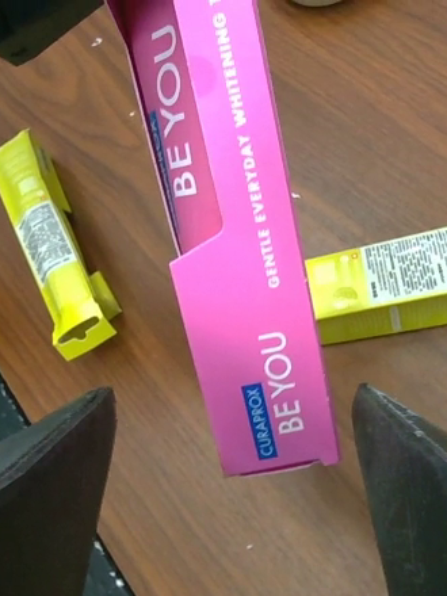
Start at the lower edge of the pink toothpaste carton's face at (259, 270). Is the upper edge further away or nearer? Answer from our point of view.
Nearer.
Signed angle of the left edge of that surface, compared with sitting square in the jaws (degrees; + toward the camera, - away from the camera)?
-1
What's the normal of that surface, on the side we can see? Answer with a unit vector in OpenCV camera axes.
(-0.04, 0.23, -0.97)
